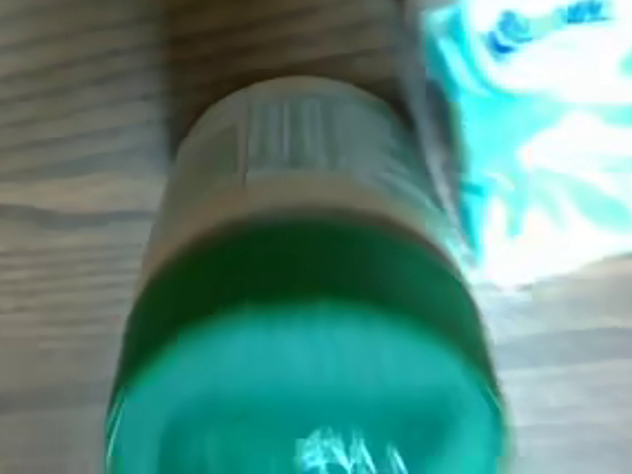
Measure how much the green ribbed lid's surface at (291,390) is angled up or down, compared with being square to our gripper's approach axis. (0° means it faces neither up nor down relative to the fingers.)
up by 5 degrees
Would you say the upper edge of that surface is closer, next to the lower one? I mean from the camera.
yep
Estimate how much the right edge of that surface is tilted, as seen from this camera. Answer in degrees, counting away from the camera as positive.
1
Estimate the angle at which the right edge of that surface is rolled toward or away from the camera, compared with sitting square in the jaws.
away from the camera by 3 degrees
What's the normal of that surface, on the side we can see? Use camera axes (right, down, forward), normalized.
[0.04, 0.56, -0.83]
